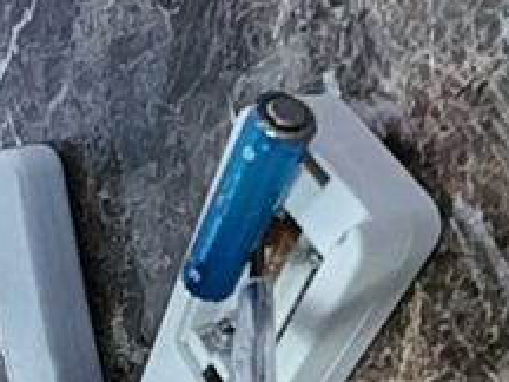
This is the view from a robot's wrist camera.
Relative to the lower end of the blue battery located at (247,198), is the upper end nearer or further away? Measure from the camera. nearer
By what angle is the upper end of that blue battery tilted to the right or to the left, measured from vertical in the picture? to the right by 24°
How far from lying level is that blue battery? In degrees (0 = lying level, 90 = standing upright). 5°
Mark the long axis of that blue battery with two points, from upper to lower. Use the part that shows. (293,96) and (202,299)
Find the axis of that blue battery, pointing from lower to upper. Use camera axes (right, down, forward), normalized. (0.35, -0.77, -0.54)
